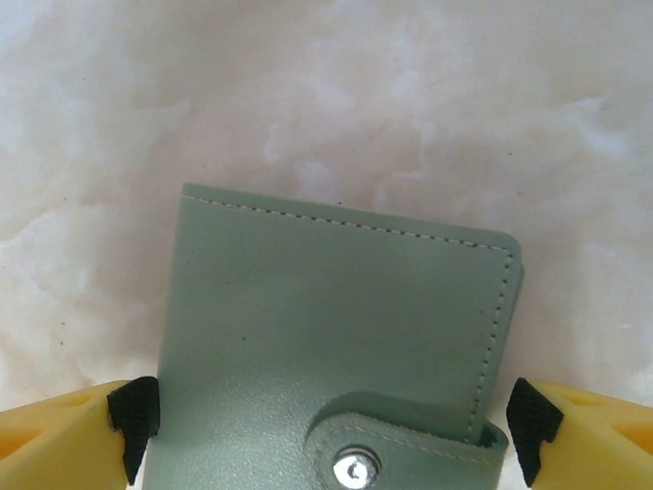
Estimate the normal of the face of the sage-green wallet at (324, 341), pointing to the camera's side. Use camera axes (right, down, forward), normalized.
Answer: (-0.09, 0.07, -0.99)
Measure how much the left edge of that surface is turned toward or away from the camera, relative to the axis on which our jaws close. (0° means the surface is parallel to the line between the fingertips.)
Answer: away by 5 degrees
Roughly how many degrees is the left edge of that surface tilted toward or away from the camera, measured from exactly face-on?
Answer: away by 6 degrees
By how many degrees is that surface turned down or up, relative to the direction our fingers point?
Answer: up by 21 degrees
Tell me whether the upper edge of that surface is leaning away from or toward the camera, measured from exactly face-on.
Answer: toward
